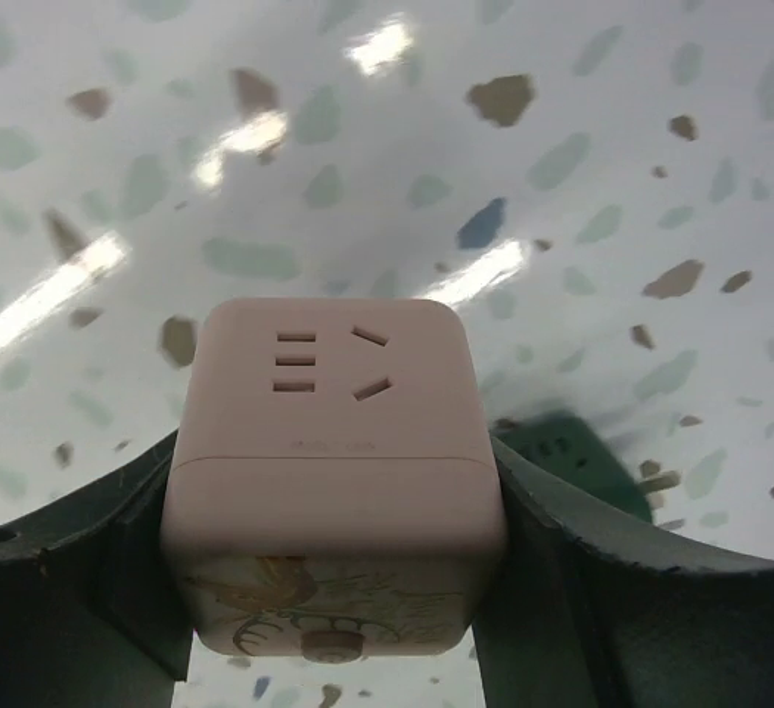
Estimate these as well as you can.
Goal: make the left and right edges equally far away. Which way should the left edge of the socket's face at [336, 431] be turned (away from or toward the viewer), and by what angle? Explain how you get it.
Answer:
Normal (right, down, forward): [0.13, -0.69, -0.71]
Result: Turn it 5° away from the viewer
